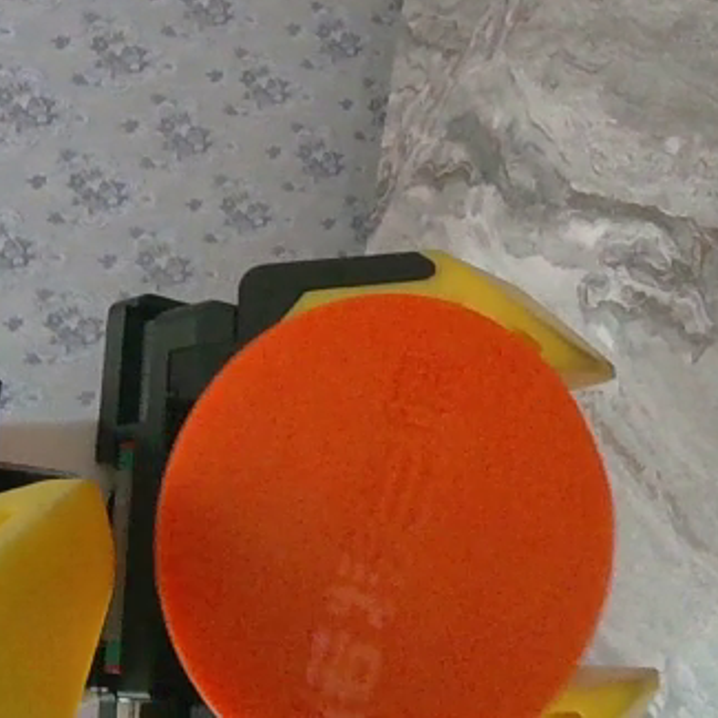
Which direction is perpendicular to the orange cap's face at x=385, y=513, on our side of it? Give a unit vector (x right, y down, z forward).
[-0.02, -0.10, -1.00]

